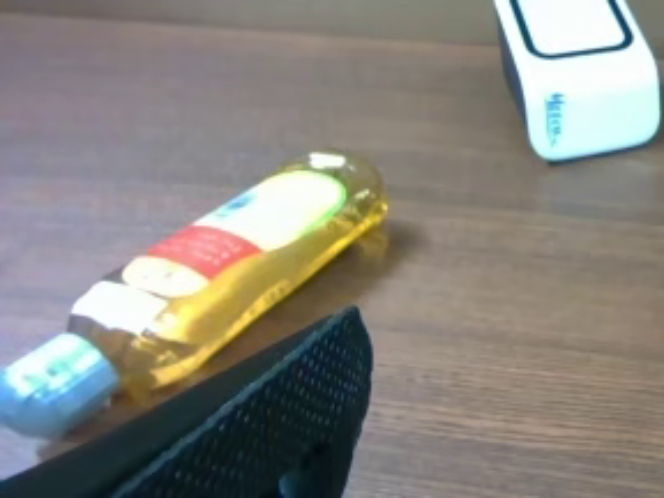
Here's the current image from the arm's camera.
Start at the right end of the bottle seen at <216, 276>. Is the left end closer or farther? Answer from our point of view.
closer
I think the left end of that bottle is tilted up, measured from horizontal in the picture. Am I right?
no
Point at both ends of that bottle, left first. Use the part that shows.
<9, 428> and <369, 163>
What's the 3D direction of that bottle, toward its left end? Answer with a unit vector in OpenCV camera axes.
[-0.67, 0.59, -0.45]
